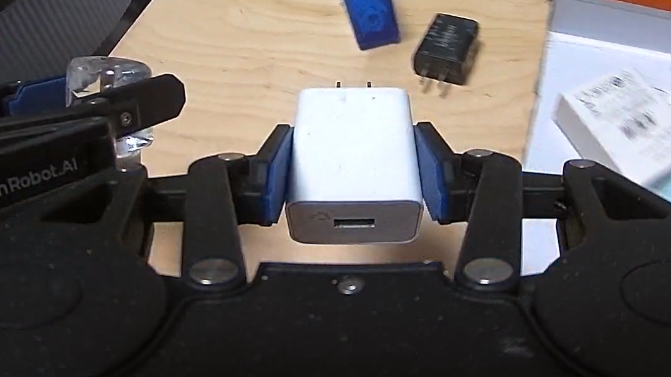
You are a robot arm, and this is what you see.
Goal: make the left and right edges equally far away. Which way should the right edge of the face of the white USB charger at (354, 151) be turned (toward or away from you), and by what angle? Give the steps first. Normal (right, down, forward): (-0.04, -0.59, -0.81)
Result: Turn it 1° away from me
